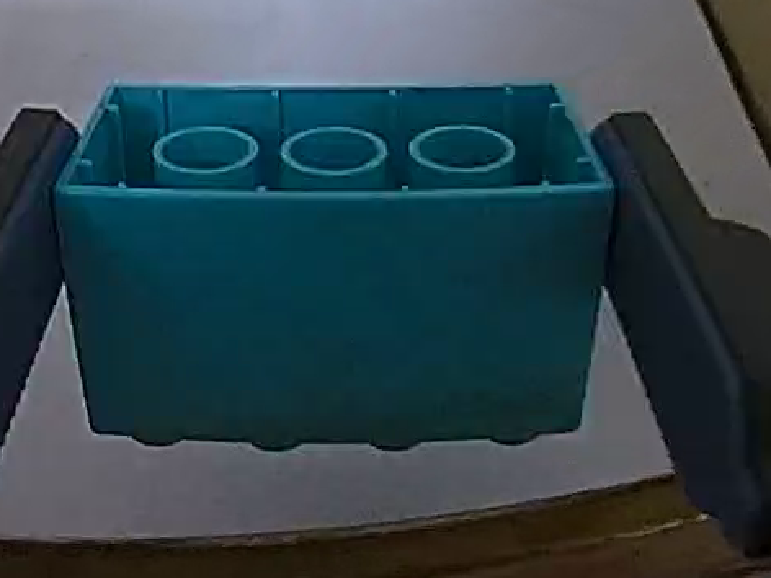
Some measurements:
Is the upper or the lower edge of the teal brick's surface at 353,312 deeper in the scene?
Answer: lower
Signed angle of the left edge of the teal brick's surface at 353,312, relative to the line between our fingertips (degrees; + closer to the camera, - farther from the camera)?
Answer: -2
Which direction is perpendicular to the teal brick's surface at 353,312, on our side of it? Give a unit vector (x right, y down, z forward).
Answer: (0.02, 0.56, -0.83)
